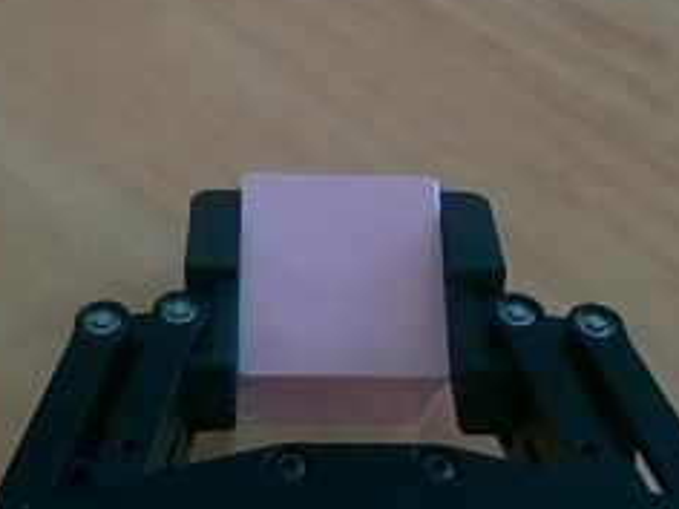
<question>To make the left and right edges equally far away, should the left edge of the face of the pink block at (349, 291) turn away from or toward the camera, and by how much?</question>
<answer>turn it away from the camera by 5 degrees</answer>
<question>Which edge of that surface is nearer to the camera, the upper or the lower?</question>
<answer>lower</answer>
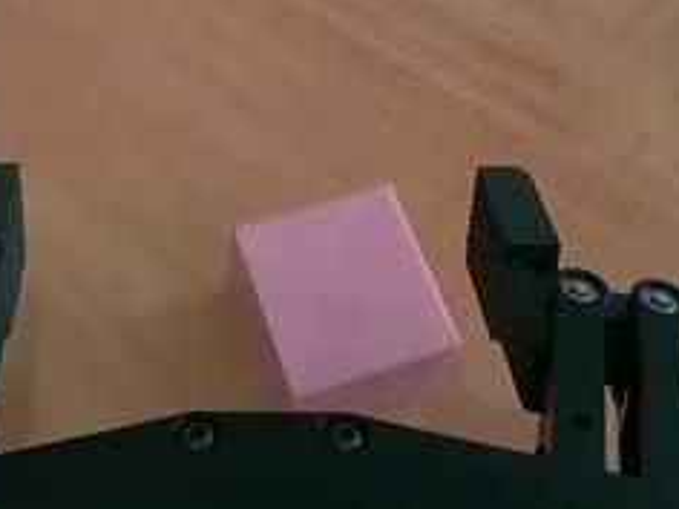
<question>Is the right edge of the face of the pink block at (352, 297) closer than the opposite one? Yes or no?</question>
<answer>no</answer>
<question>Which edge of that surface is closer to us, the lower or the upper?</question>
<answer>lower</answer>
